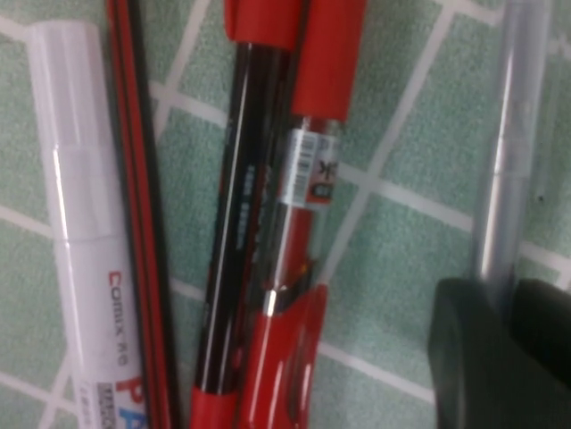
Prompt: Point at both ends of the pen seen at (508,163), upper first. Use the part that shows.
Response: (534,0) and (485,313)

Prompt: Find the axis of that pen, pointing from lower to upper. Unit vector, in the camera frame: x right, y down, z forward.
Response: x=0.08, y=-0.98, z=-0.17

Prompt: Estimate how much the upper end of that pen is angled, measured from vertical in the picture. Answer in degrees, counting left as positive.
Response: -9

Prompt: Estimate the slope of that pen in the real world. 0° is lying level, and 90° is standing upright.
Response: 1 deg

